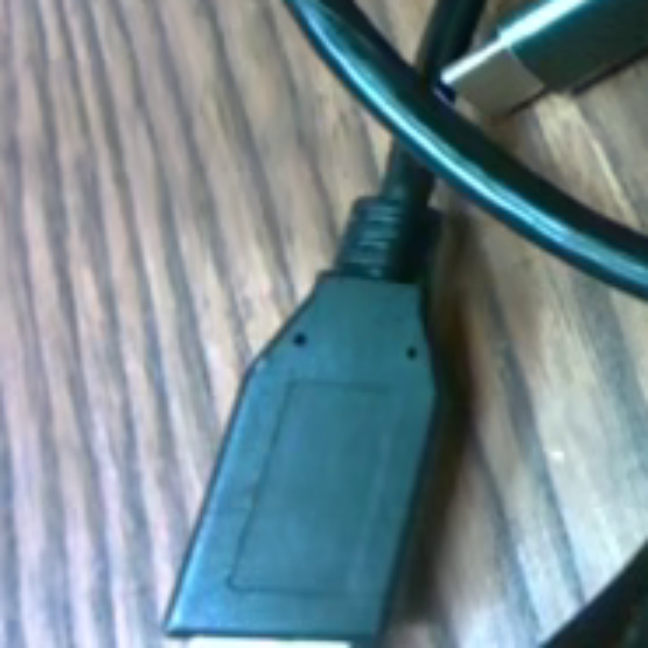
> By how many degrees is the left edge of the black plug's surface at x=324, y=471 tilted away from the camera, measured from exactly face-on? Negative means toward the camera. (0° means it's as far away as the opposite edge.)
23
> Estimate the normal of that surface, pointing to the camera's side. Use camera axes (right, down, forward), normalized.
(-0.39, -0.19, -0.90)
